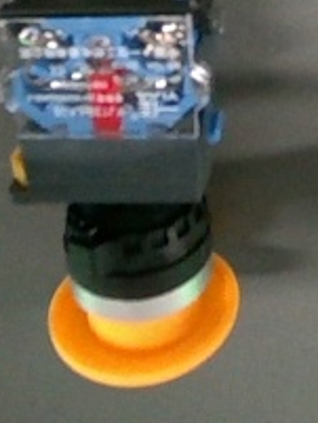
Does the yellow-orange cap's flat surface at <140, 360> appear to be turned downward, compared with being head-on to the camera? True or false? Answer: False.
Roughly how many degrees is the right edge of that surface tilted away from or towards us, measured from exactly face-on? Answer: 8 degrees towards us.
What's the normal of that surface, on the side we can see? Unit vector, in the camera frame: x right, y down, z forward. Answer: [-0.10, -0.65, -0.75]
